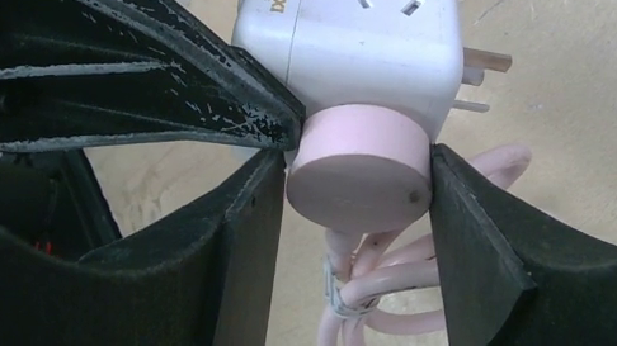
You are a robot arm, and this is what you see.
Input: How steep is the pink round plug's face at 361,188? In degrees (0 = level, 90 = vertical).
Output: 68°.
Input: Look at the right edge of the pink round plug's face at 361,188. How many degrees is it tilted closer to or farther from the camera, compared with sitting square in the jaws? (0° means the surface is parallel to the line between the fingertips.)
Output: 3° closer.
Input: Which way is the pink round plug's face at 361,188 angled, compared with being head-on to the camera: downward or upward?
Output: Down.
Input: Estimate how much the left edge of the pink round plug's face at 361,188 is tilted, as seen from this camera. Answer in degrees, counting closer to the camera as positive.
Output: -5
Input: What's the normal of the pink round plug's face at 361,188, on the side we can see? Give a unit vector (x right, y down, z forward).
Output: [-0.11, 0.81, -0.58]
